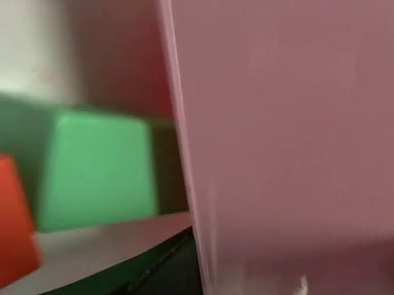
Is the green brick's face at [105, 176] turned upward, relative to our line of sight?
no
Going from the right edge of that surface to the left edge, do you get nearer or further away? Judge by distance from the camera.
nearer
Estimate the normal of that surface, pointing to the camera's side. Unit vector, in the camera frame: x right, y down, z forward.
[0.71, 0.23, -0.66]
